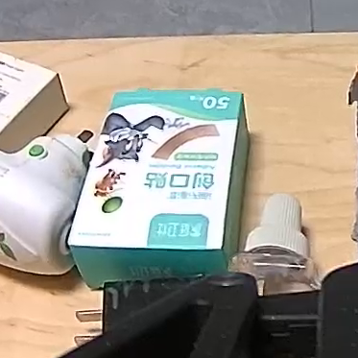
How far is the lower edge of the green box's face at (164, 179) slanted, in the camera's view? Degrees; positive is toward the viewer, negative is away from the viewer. 45
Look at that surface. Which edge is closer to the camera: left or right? right
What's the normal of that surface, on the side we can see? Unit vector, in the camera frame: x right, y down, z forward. x=-0.18, y=-0.70, z=-0.70
